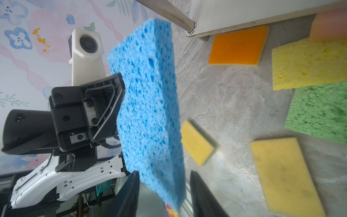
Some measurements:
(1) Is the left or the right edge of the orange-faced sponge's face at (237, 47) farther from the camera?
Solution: left
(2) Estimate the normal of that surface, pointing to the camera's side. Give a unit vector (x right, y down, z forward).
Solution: (-0.74, -0.02, -0.67)
